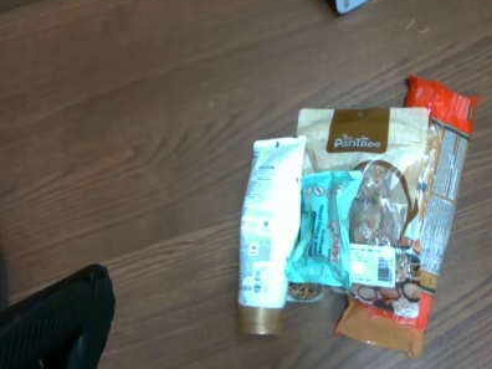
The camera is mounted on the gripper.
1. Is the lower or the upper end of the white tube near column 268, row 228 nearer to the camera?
lower
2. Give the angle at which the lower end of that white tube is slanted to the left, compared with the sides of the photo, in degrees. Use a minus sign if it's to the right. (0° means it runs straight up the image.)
8
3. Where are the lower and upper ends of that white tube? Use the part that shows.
column 254, row 333 and column 281, row 133
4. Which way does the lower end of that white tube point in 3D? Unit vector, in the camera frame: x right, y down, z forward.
x=-0.14, y=0.96, z=-0.24
